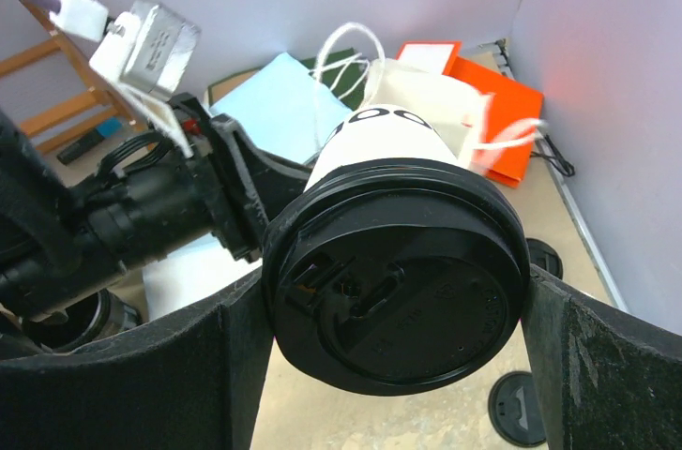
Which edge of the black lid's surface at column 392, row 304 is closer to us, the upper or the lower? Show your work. Normal (right, down, forward): [-0.02, 0.52, -0.86]
Result: the upper edge
